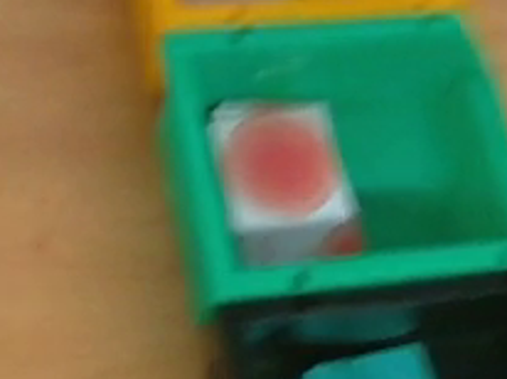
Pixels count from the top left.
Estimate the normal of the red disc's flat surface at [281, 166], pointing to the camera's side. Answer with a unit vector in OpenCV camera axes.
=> x=0.29, y=-0.42, z=-0.86
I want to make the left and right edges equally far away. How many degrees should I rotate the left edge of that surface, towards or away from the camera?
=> turn it 20° away from the camera
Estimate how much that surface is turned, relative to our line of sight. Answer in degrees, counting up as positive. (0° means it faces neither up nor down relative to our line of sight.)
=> 27
